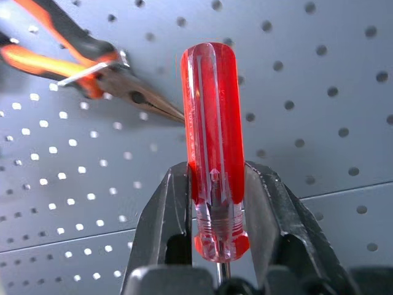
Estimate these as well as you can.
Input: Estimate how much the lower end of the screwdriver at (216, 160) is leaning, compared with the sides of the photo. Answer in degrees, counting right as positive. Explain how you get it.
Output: Ends: lower (224, 283); upper (207, 42)
Result: 4
